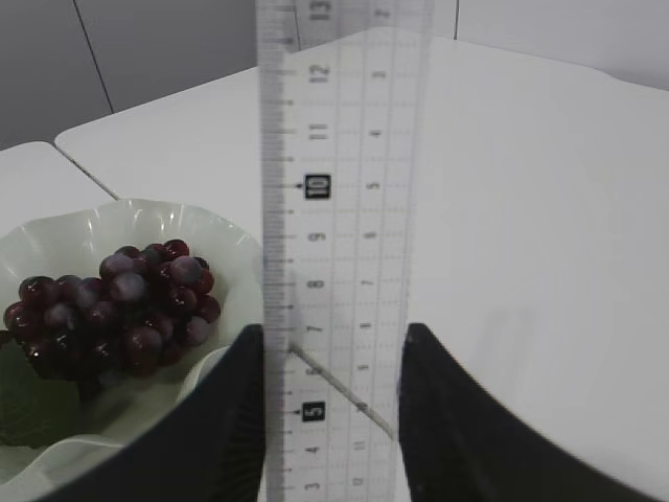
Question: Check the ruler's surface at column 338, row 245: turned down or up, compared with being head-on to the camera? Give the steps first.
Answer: Normal (right, down, forward): x=0.13, y=0.32, z=-0.94
Result: Down

